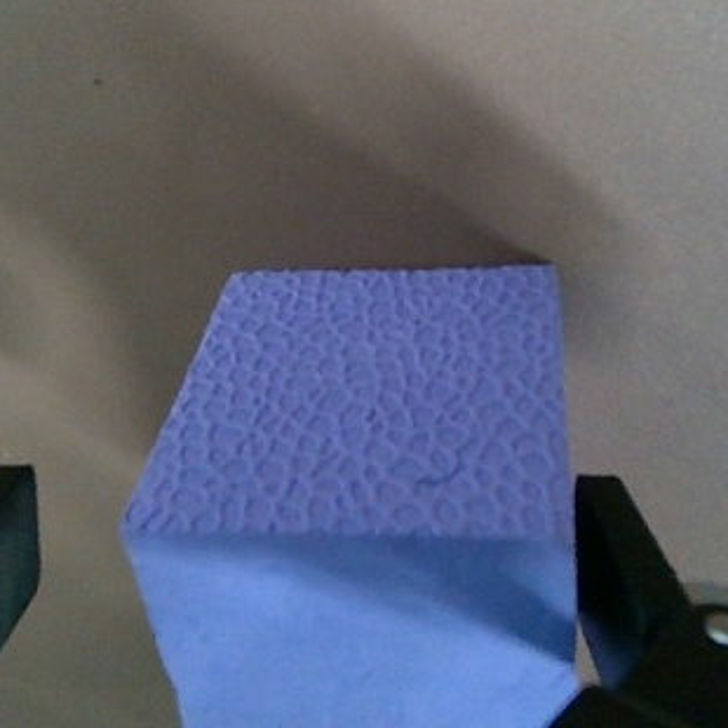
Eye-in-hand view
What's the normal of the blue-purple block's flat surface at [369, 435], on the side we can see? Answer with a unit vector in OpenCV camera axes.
x=-0.11, y=-0.76, z=-0.64
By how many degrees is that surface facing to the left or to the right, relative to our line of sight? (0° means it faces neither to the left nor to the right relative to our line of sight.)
left by 9 degrees
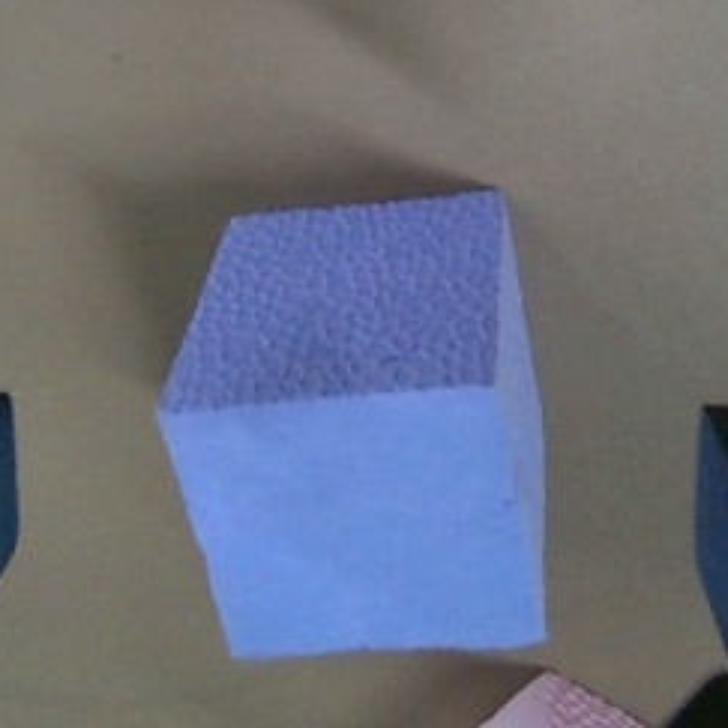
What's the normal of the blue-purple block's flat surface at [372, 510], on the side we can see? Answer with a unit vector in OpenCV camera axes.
x=-0.13, y=0.63, z=-0.77
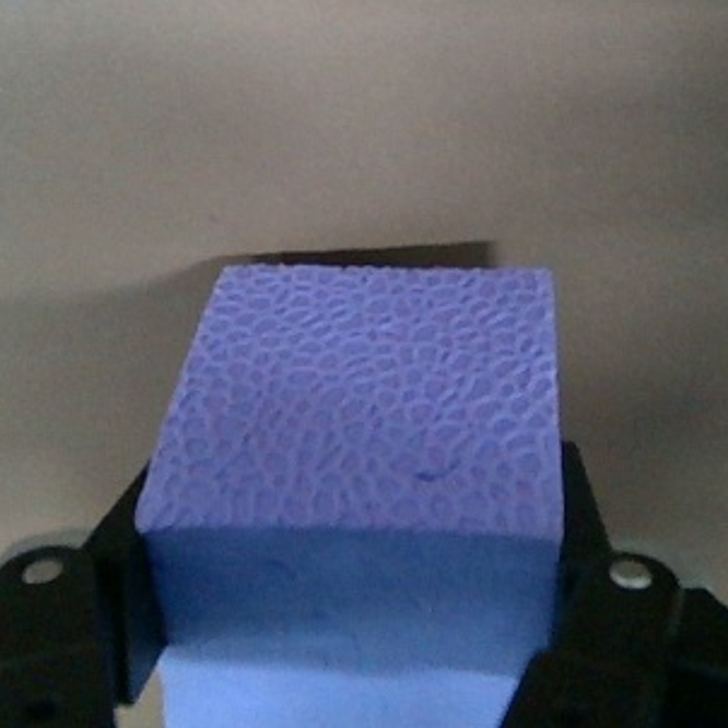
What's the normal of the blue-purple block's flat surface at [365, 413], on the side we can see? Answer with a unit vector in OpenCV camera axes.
x=-0.06, y=-0.69, z=-0.72
